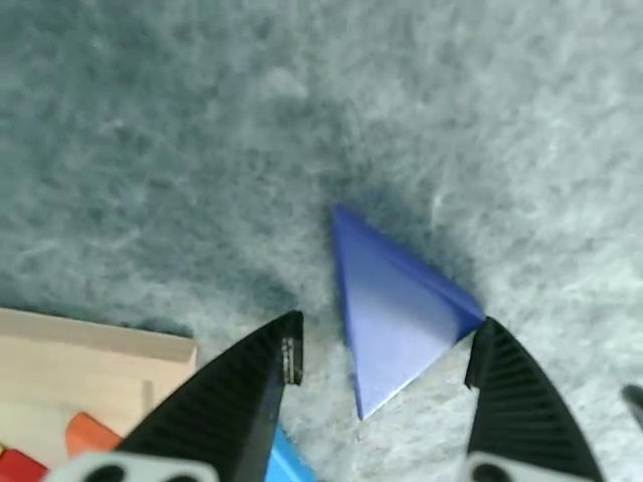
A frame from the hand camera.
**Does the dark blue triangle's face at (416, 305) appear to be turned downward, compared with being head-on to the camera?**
yep

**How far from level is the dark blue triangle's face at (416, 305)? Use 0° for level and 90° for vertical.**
10 degrees

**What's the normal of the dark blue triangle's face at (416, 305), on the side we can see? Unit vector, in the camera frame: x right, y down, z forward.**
(0.03, 0.36, -0.93)

